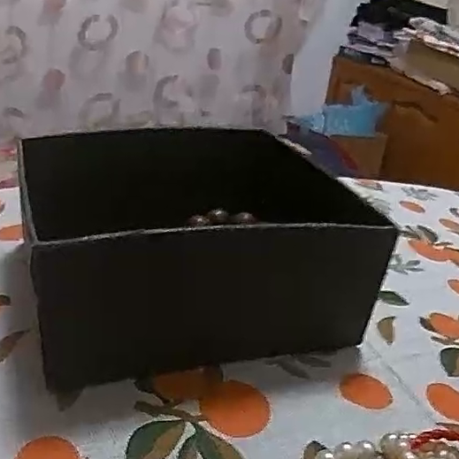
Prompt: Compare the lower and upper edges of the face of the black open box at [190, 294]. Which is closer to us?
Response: upper

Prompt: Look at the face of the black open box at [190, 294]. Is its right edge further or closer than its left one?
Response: further

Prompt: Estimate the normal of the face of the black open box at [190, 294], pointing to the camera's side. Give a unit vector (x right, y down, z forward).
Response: [0.35, 0.45, -0.82]

